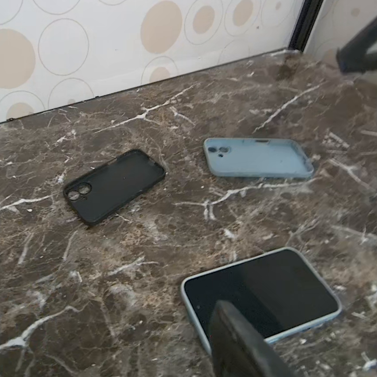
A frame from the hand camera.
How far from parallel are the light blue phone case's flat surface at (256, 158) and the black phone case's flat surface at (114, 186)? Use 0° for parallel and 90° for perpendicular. 1 degree
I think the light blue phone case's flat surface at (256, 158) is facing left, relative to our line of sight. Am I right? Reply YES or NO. NO
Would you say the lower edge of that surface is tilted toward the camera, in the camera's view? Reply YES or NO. YES
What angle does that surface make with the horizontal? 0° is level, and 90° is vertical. 1 degree
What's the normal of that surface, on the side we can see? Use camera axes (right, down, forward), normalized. (0.16, -0.68, -0.71)
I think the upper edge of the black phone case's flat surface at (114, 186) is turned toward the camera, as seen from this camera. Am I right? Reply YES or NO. NO
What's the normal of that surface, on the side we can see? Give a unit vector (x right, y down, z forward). (0.17, -0.68, -0.71)
